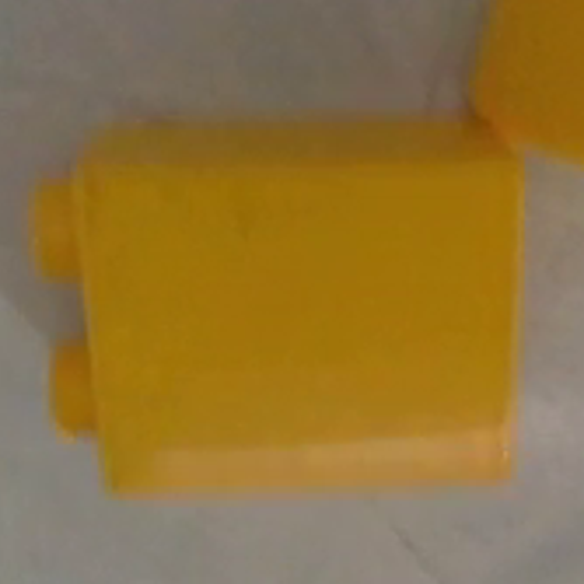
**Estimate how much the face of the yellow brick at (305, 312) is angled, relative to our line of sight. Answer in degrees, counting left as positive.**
-2

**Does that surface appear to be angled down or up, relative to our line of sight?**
down

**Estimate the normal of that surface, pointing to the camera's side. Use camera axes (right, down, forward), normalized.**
[0.02, 0.38, -0.93]

